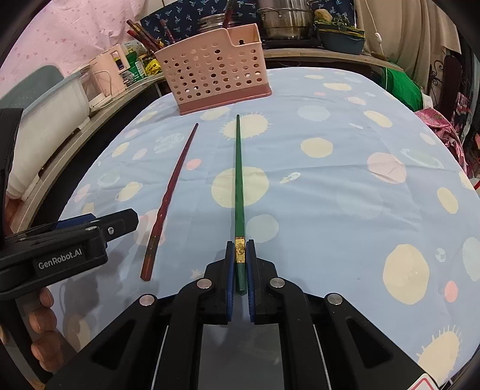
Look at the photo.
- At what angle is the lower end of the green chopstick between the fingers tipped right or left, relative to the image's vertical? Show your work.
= Ends: lower (241, 294); upper (238, 115)
Result: 1° right.
